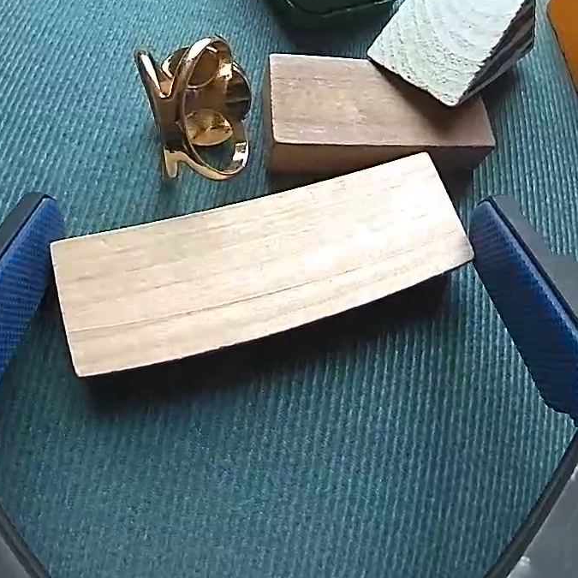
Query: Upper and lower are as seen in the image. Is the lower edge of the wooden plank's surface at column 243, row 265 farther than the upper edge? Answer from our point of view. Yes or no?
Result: no
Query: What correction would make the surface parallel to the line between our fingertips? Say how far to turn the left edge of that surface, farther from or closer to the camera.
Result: turn it farther from the camera by 4°
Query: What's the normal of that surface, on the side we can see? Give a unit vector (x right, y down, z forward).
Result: (0.12, -0.23, -0.97)
